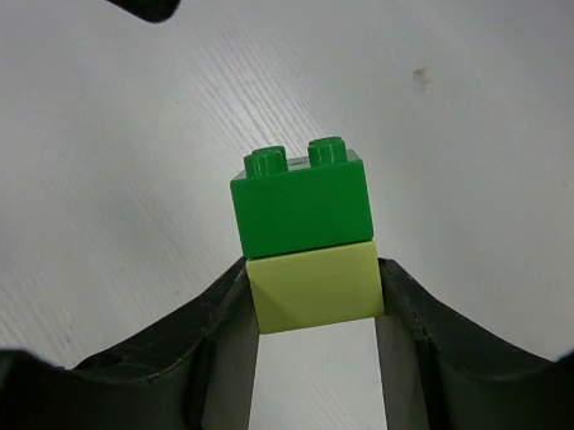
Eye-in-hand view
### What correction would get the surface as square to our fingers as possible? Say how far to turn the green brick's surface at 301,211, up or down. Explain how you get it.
Normal (right, down, forward): (-0.05, 0.17, -0.98)
Fingers: (0.05, -0.78, 0.63)
Result: turn it down by 41°

